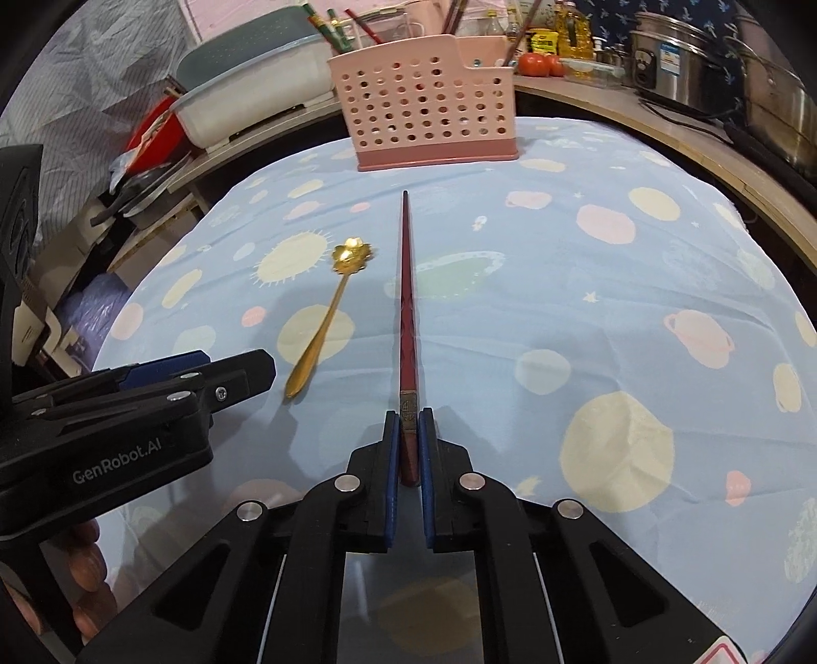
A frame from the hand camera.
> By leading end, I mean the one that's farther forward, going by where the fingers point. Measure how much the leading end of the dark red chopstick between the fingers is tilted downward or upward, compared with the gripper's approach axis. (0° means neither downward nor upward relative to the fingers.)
up by 36°
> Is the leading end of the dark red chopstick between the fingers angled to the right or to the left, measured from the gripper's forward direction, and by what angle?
left by 1°
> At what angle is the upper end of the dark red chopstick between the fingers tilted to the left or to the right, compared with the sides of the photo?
left by 1°
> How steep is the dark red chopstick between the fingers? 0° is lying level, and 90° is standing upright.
2°
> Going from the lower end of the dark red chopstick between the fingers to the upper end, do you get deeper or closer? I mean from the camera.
deeper
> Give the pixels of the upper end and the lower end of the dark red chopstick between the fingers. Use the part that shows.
(405, 191) and (411, 487)
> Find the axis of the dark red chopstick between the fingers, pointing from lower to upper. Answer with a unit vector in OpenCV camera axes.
(-0.01, -0.75, 0.67)
